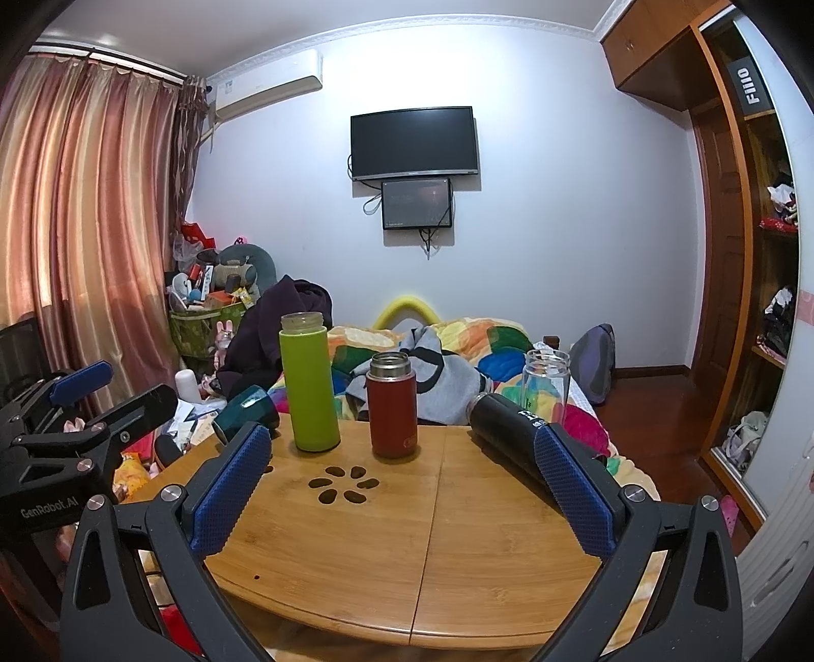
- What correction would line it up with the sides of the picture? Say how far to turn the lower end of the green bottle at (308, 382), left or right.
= Turn it 8° left.
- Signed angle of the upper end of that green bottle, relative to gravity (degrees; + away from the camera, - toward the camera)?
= 1
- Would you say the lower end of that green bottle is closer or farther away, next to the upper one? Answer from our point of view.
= Farther away.
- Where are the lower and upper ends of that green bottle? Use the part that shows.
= (320, 451) and (300, 312)
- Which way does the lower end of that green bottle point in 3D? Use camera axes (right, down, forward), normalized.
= [0.05, 0.98, 0.18]
